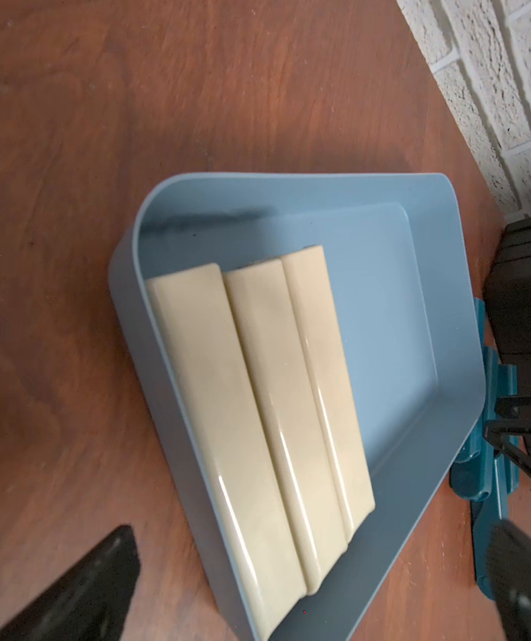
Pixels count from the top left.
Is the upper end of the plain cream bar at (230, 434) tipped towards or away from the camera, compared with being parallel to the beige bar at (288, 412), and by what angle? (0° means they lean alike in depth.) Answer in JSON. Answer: {"direction": "towards", "degrees": 1}
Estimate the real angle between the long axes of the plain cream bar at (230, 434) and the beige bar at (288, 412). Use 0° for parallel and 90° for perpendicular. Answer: 1°
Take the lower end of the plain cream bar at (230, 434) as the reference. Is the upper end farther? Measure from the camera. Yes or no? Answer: No
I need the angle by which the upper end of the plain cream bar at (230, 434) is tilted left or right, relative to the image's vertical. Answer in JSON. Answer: {"direction": "left", "degrees": 15}
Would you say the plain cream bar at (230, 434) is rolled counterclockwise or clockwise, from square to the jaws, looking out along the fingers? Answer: Counterclockwise
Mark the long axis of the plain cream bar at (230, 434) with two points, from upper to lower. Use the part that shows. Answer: (186, 269) and (284, 628)
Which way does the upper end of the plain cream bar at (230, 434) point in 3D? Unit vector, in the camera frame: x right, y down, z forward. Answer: [-0.24, -0.96, -0.16]
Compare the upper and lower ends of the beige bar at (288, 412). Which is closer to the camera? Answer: The upper end
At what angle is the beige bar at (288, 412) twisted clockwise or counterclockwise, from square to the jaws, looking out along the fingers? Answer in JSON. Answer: {"direction": "counterclockwise", "degrees": 13}
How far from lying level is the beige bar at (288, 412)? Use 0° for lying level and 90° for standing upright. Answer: 2°
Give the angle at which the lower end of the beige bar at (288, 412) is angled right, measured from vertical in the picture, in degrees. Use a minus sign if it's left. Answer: 14
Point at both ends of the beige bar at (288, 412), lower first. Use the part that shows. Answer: (331, 586) and (252, 264)
